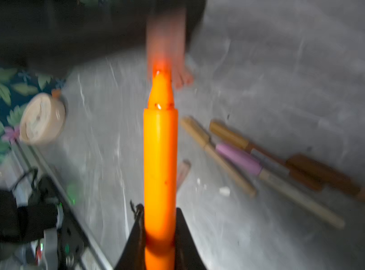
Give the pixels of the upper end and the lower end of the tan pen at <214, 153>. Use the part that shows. <182, 117> and <254, 196>
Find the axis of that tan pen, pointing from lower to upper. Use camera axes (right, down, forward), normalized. x=-0.63, y=-0.71, z=0.32
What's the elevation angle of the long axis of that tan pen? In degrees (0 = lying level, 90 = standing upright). 2°
